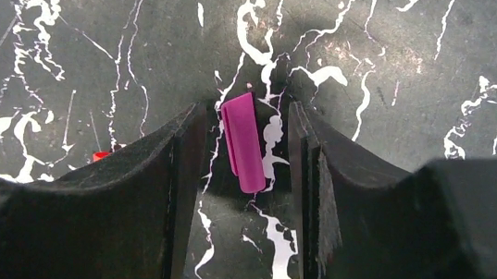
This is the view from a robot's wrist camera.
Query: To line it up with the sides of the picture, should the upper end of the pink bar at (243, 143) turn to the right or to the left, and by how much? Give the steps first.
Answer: Ends: upper (235, 95); lower (251, 193)
Result: Turn it 9 degrees to the right
